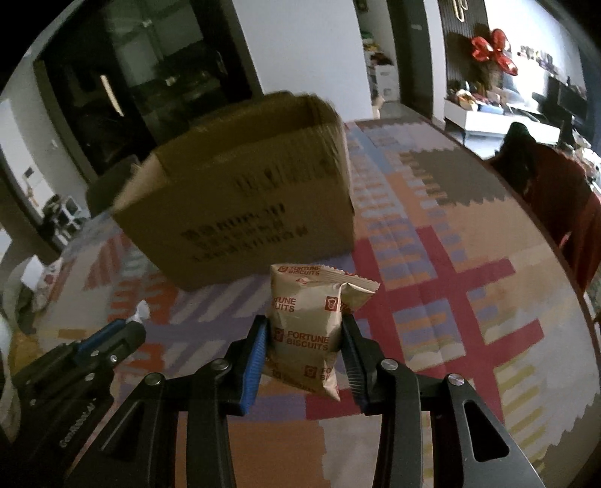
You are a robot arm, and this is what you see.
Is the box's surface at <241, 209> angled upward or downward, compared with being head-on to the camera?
Down.

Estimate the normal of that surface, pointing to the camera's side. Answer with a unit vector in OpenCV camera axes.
x=0.12, y=0.74, z=-0.66

